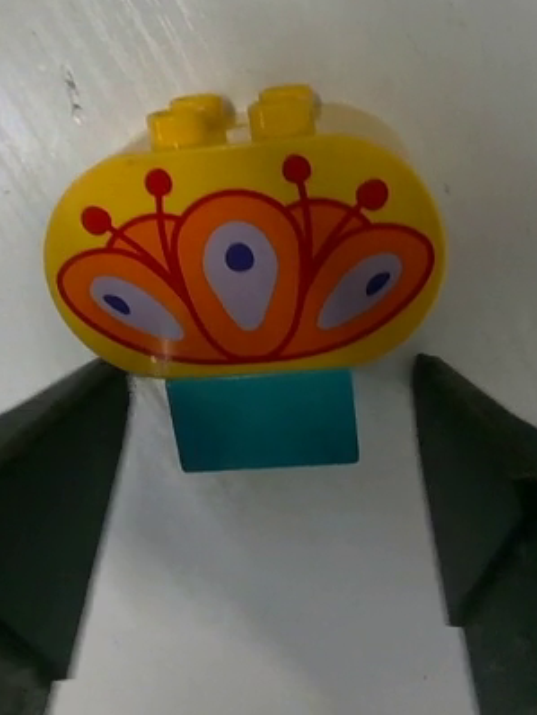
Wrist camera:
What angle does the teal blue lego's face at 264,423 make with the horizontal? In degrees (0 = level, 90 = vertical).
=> 2°.
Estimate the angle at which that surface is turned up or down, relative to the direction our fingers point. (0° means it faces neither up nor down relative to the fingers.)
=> 25° up.
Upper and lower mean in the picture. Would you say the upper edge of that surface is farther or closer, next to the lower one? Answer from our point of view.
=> Closer.
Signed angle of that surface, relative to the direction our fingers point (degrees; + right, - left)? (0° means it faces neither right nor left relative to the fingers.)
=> -3
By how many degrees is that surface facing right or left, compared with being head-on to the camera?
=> 7° left.
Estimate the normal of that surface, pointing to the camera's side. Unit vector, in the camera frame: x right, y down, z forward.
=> (-0.09, 0.51, -0.85)
